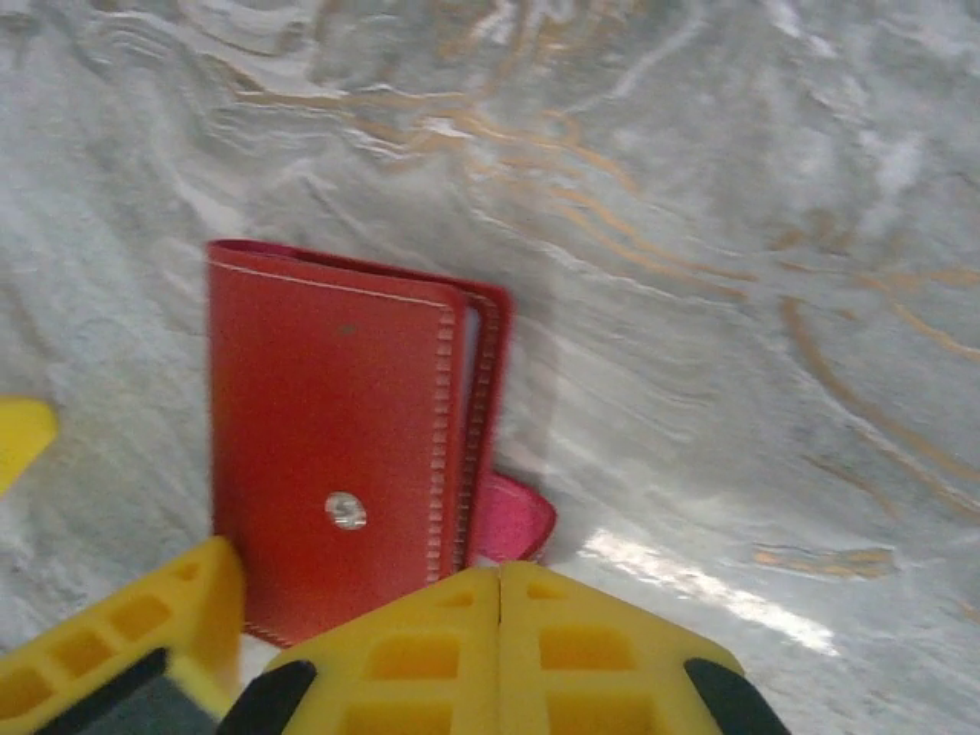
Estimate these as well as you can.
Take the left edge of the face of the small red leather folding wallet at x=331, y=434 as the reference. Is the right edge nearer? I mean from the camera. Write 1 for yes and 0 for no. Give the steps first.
Normal (right, down, forward): (-0.40, 0.21, -0.89)
Result: 1
